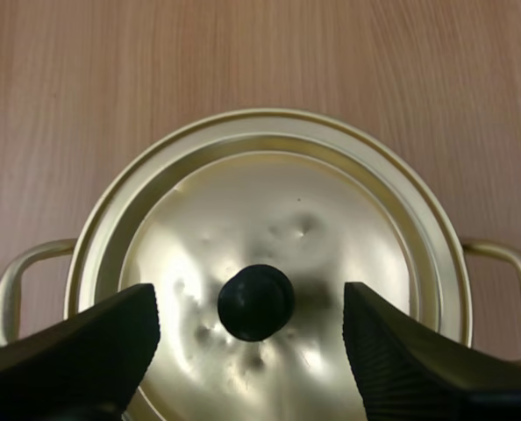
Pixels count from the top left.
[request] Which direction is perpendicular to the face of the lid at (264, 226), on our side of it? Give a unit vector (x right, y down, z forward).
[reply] (-0.15, -0.18, -0.97)
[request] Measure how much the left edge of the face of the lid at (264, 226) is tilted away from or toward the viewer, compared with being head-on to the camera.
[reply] 8° away from the viewer
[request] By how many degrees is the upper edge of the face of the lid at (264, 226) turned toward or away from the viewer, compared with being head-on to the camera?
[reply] 8° away from the viewer
